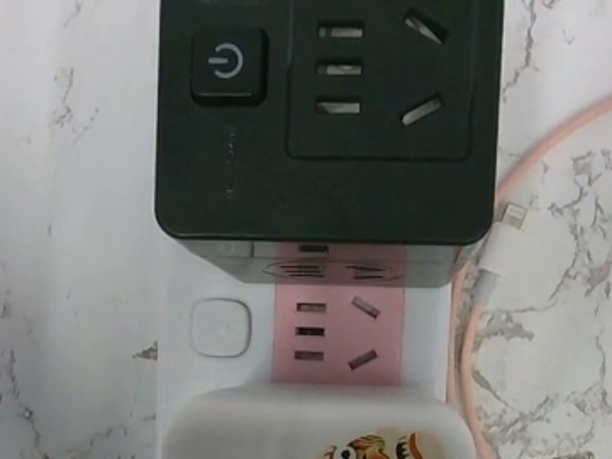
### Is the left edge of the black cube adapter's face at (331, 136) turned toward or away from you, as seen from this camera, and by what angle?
3 degrees away from me

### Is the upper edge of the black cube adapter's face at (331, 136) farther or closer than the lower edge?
Farther

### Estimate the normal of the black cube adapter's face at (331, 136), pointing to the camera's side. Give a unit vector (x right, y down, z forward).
[-0.09, -0.18, -0.98]

